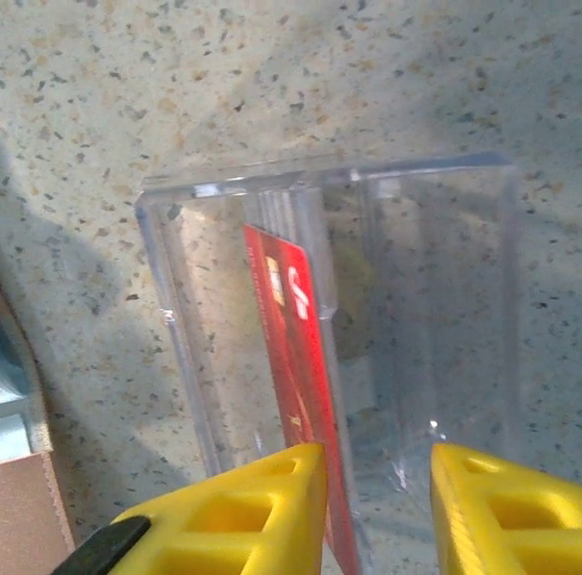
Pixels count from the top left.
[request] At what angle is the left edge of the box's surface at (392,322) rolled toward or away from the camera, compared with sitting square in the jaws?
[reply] Toward the camera by 5°
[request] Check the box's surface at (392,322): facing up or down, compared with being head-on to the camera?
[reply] Down
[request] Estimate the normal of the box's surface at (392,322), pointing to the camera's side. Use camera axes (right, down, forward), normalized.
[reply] x=-0.08, y=0.28, z=-0.96
